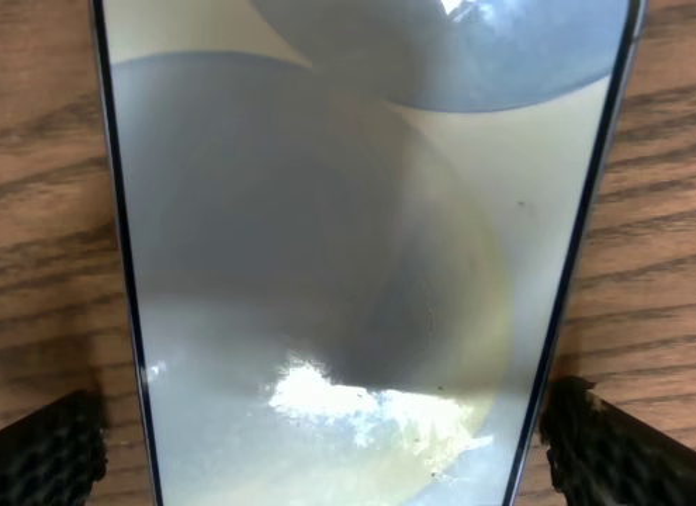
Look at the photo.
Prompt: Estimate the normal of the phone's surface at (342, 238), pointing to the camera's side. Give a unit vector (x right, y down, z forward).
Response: (0.03, 0.37, -0.93)

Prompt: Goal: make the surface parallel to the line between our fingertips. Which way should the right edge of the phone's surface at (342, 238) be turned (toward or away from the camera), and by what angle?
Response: Turn it 2° away from the camera

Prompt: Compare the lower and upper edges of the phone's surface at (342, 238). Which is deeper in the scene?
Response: Lower

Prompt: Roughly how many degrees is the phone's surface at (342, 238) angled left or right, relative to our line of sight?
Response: 1° right

